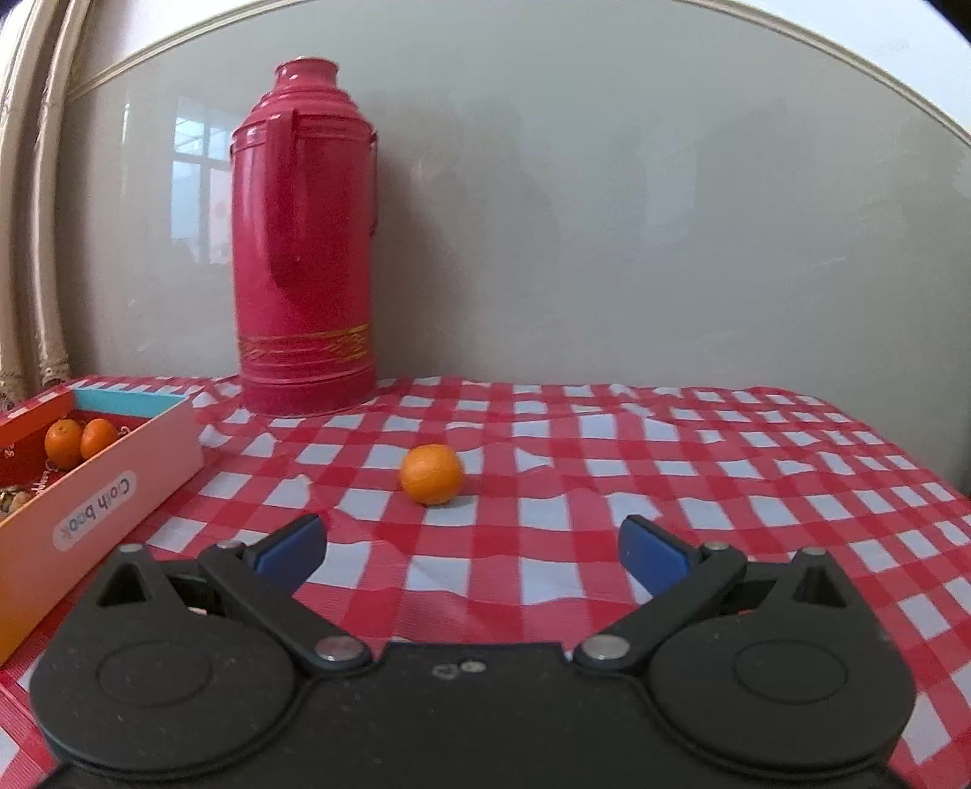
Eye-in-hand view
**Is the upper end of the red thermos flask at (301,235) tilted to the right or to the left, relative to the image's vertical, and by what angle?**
0°

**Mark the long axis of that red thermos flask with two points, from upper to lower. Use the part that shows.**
(311,58) and (310,414)

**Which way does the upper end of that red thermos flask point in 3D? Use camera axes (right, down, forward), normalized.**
[0.05, -0.94, -0.35]

